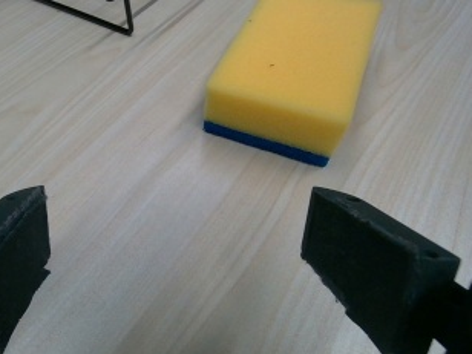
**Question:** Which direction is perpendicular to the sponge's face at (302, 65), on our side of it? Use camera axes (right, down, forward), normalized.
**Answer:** (0.14, -0.57, -0.81)

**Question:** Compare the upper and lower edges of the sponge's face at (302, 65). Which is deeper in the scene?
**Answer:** Upper

